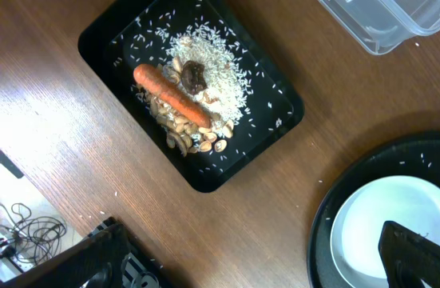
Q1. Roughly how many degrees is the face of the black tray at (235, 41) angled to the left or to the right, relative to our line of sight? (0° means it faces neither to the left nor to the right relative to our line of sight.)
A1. 7° to the left.

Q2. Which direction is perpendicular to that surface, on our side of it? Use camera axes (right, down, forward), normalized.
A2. x=-0.17, y=0.10, z=-0.98

